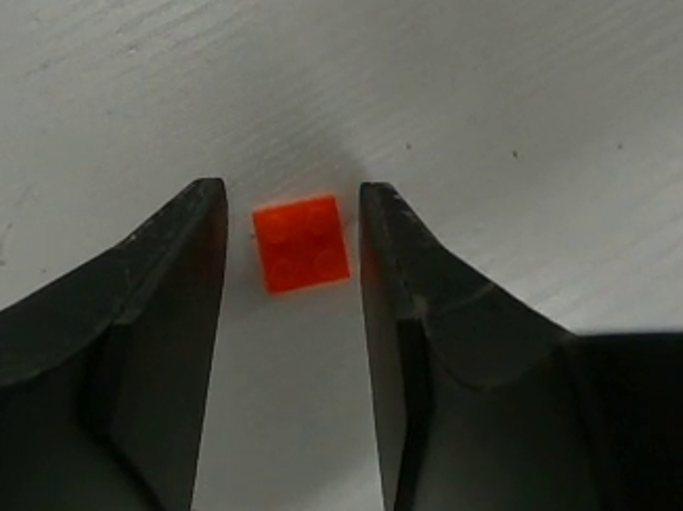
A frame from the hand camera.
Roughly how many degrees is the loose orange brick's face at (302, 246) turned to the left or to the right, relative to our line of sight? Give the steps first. Normal (right, down, forward): [0.06, 0.15, -0.99]
Result: to the right by 1°
